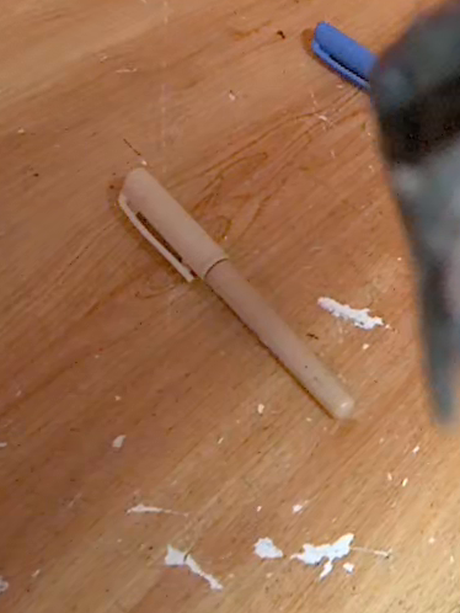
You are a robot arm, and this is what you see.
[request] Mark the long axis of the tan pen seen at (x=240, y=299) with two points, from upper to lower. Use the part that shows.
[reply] (x=121, y=179) and (x=353, y=411)
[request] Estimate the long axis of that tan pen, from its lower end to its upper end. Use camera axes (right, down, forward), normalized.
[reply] x=-0.63, y=-0.65, z=0.41
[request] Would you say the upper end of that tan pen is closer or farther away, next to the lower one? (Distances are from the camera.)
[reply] farther away
